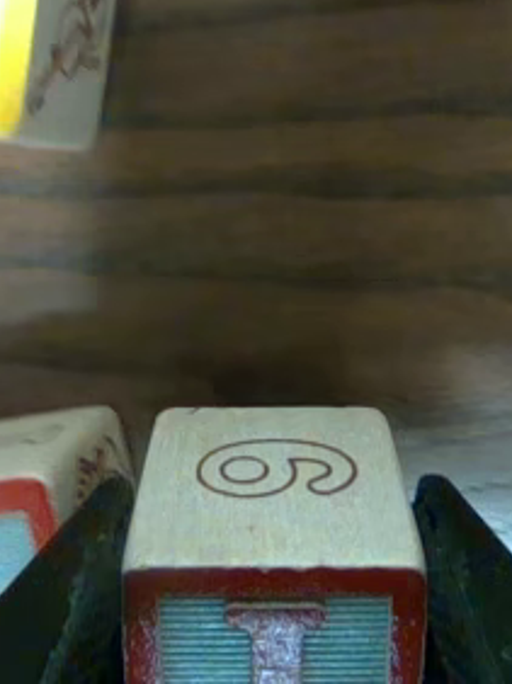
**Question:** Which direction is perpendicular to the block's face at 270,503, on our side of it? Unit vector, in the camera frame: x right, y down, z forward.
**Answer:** x=-0.01, y=-0.89, z=-0.45

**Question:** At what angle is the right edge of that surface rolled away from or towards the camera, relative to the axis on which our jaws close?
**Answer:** 1° towards

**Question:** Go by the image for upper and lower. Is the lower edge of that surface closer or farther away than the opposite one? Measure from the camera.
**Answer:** closer

